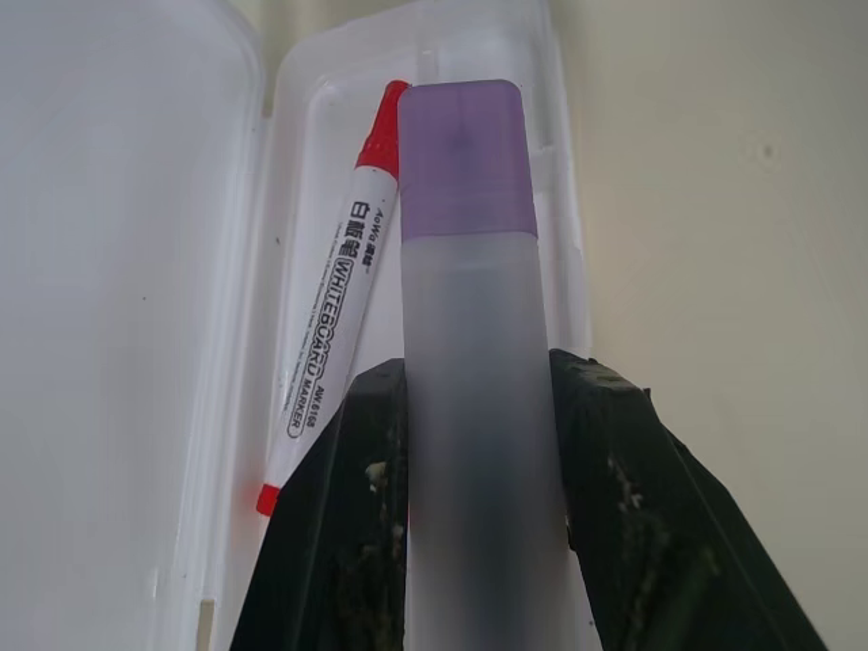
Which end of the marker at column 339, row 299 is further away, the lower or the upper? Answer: The upper end.
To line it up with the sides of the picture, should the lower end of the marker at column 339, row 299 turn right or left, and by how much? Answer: Turn it right by 16 degrees.
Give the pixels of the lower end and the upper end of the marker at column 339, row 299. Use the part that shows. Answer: column 277, row 518 and column 402, row 81
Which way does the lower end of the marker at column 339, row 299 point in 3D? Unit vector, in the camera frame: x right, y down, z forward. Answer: (-0.23, 0.95, -0.23)
